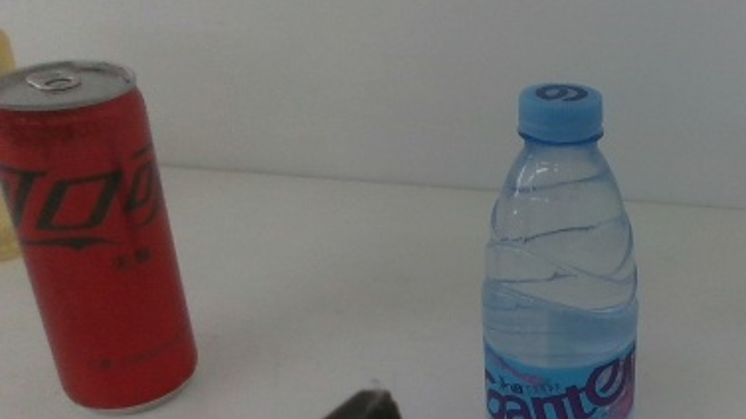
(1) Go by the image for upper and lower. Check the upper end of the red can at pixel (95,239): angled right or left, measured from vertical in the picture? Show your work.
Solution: Ends: upper (55,63); lower (135,410)
Result: left
